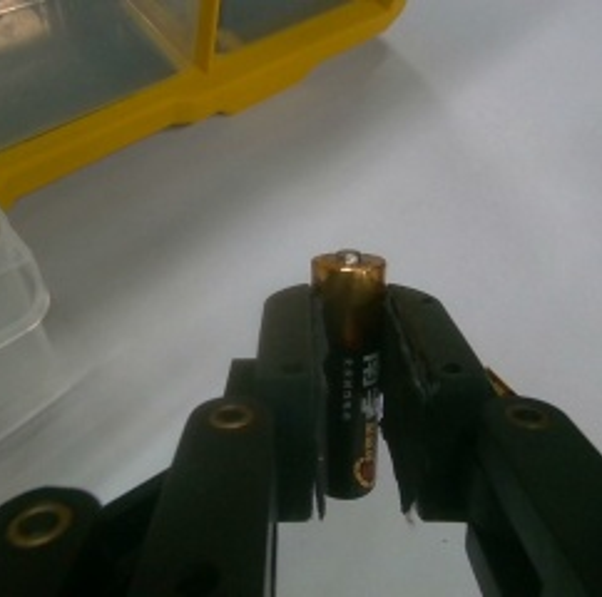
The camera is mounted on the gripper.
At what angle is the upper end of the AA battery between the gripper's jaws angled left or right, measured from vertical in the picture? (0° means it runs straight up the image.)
0 deg
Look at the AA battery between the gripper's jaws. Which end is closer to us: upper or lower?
Upper
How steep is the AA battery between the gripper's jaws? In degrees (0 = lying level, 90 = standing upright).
41 deg
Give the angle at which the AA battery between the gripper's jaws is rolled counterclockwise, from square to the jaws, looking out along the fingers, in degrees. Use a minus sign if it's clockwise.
2
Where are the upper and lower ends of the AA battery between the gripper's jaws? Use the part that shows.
column 353, row 249 and column 354, row 498
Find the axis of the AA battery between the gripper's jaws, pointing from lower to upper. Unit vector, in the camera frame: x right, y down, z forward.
[-0.03, -0.96, -0.28]
